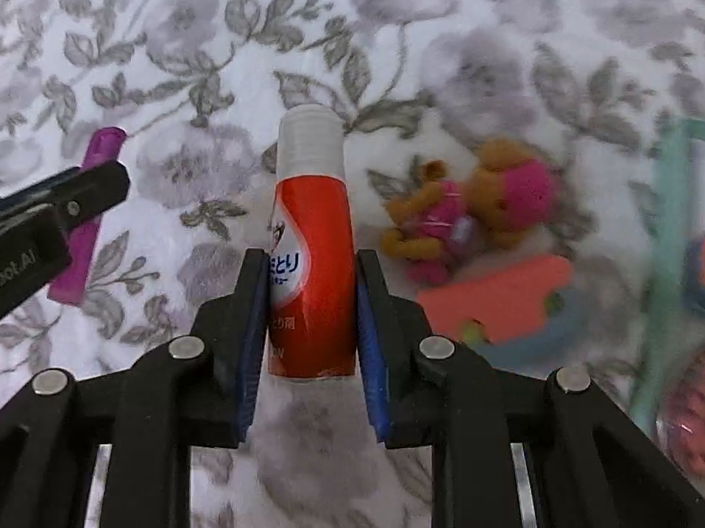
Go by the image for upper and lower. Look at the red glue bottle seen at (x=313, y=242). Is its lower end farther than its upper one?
No.
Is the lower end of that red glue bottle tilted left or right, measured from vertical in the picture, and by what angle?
1 degree right.
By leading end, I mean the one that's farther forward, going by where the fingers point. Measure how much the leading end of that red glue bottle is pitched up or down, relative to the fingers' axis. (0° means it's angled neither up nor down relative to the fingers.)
46 degrees up.
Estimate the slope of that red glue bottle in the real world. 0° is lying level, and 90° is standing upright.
0 degrees.
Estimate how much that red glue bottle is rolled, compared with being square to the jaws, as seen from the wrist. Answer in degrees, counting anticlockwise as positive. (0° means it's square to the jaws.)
1
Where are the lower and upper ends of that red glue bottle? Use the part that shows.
(x=316, y=378) and (x=309, y=104)
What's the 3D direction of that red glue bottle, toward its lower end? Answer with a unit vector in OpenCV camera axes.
(0.05, 0.97, -0.23)
